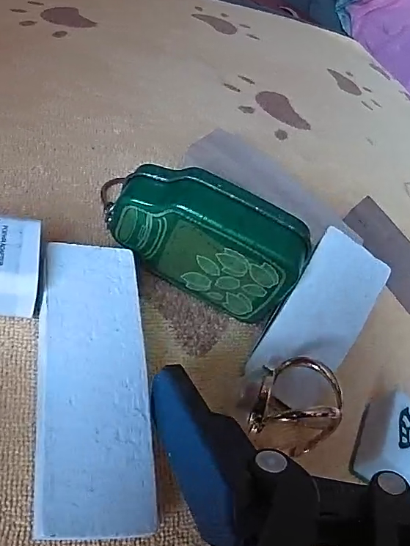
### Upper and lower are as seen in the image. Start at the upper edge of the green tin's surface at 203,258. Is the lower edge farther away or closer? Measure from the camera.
farther away

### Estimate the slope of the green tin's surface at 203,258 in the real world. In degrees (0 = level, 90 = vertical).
84°

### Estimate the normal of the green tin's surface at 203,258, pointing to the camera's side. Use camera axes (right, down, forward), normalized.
(-0.33, 0.72, -0.61)

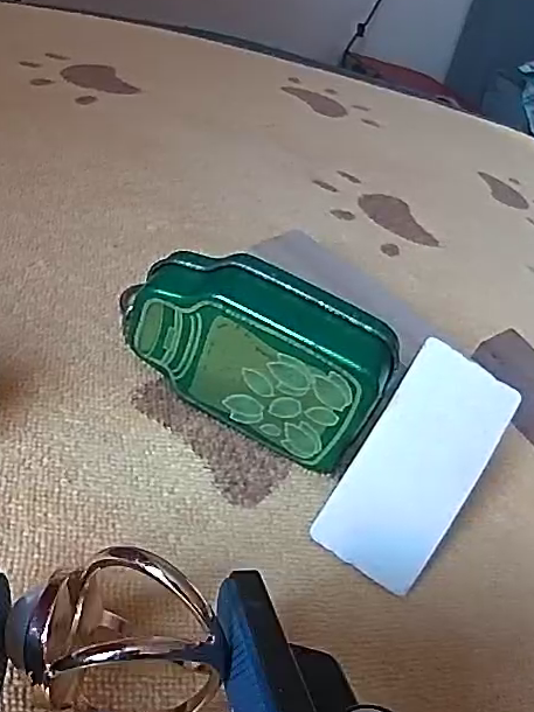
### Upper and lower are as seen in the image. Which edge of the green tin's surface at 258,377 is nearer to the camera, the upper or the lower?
the upper edge

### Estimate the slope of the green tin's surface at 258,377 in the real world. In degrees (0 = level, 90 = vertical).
84°

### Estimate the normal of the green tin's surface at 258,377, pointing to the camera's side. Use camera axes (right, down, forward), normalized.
(-0.36, 0.57, -0.74)

